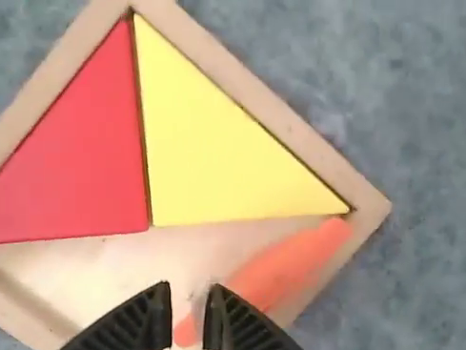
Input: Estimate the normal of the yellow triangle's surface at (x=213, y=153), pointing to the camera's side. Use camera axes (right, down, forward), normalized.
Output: [0.14, 0.05, -0.99]
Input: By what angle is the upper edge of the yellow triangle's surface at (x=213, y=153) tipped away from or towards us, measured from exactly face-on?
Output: 0 degrees.
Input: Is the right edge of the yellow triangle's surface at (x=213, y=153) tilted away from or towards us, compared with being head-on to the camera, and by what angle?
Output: 5 degrees away.
